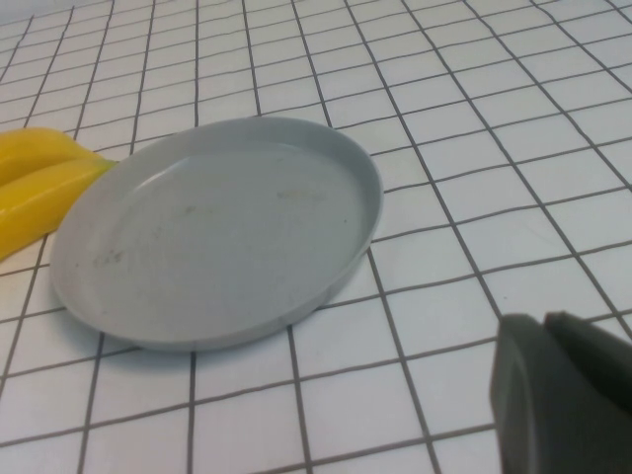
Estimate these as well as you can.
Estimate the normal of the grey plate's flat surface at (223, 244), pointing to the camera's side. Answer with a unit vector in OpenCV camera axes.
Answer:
x=-0.17, y=-0.73, z=-0.67
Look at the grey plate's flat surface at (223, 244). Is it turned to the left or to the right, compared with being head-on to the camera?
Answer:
Left.
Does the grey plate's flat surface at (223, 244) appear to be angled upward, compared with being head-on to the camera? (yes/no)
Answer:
Yes.
